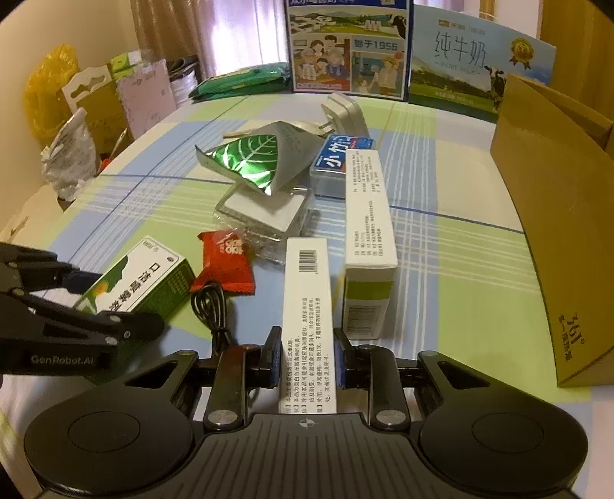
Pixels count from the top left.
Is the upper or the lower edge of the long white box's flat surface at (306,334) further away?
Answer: the upper edge
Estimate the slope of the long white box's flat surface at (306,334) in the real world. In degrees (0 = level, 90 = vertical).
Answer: 3 deg
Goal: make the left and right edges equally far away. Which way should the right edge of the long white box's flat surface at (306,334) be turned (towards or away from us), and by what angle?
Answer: turn it 4 deg away from us
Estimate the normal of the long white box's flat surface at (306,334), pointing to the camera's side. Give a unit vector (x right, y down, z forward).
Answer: [-0.06, -0.71, -0.70]
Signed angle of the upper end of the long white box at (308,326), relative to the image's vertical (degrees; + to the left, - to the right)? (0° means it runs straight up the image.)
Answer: 1
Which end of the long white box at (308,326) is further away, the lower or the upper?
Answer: the upper end
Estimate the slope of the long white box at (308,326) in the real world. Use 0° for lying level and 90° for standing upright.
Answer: 3 deg
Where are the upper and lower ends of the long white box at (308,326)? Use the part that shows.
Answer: (306,237) and (309,413)
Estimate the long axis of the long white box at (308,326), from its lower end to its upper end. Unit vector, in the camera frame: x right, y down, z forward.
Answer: [-0.01, -0.70, 0.72]
